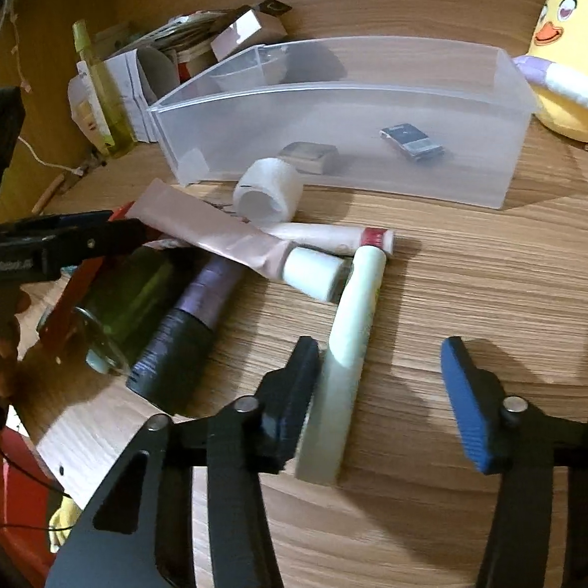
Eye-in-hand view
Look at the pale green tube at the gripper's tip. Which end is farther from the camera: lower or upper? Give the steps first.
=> Ends: upper (372, 246); lower (315, 483)
Axis, lower to upper (right, down, forward): (0.31, -0.86, 0.40)
Result: The upper end
